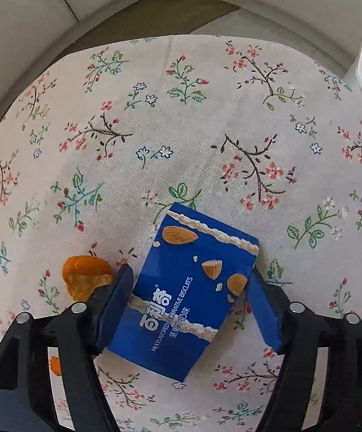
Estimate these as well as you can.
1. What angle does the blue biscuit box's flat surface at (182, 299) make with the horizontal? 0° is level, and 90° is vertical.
3 deg
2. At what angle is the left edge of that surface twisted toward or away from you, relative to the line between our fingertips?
Away from me by 4 deg
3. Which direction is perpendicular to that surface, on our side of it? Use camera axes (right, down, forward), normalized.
[-0.10, -0.14, -0.98]
